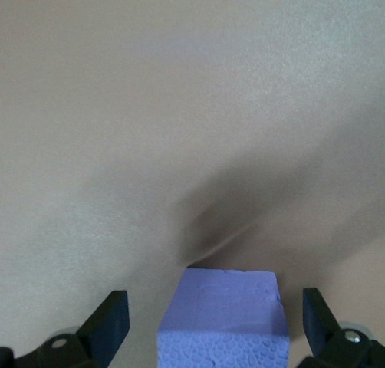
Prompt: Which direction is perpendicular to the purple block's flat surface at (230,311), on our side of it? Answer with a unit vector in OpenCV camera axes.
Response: x=0.03, y=-0.98, z=-0.22

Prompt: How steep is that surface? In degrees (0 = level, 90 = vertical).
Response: 87°

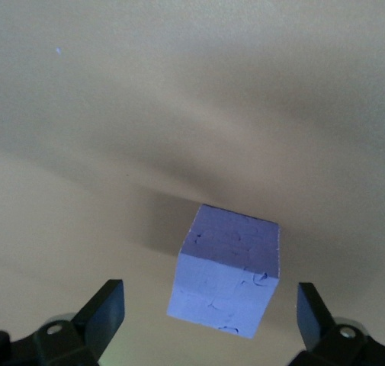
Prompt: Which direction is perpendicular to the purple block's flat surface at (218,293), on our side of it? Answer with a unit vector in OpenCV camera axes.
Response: x=-0.23, y=0.43, z=-0.87

